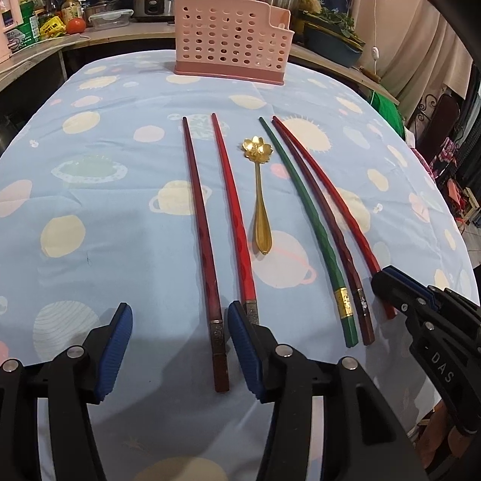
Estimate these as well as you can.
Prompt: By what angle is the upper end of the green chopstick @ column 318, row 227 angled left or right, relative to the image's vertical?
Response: left by 22 deg

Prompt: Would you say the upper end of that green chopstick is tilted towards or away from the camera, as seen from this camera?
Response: away

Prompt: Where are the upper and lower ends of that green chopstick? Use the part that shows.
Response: column 259, row 117 and column 352, row 346

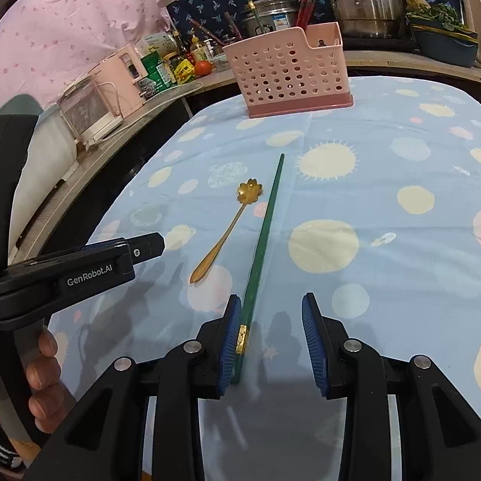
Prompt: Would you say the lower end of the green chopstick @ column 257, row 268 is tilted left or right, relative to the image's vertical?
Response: left

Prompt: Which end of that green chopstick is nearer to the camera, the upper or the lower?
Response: lower

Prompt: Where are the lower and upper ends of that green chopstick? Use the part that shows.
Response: column 233, row 383 and column 282, row 153

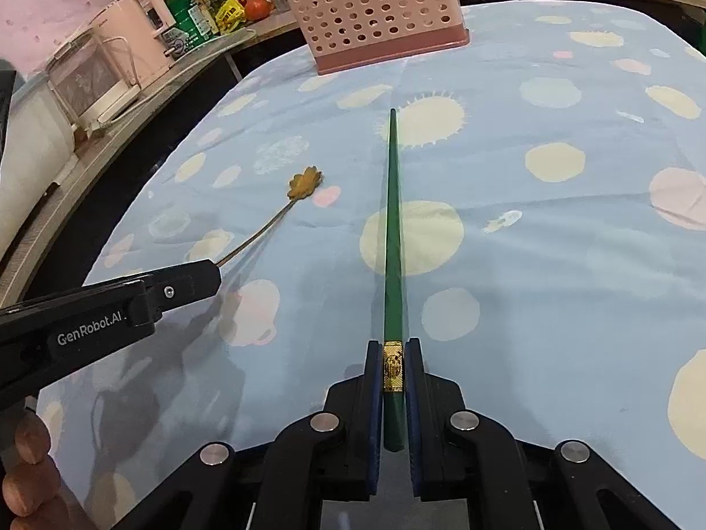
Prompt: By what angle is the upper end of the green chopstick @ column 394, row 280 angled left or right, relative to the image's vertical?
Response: left by 1 deg

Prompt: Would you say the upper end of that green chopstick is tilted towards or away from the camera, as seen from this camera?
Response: away

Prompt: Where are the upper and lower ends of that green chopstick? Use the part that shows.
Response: column 392, row 109 and column 395, row 452

